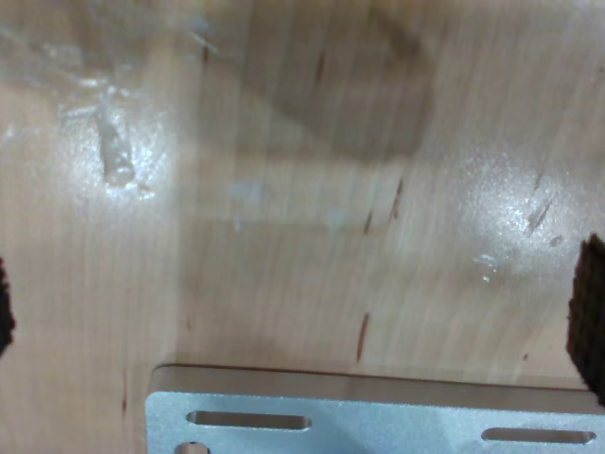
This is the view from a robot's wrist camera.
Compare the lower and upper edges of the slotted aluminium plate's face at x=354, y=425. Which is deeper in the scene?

the lower edge

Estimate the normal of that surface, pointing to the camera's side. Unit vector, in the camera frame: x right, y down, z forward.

(0.03, 0.56, -0.83)

